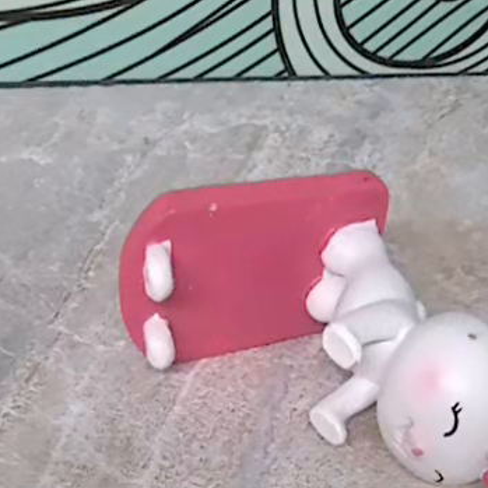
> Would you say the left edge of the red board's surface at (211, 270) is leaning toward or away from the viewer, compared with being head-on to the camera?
Toward.
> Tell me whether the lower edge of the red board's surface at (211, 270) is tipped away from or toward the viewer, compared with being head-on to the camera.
Away.
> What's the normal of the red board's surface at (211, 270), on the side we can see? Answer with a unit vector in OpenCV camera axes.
(0.37, 0.56, -0.74)
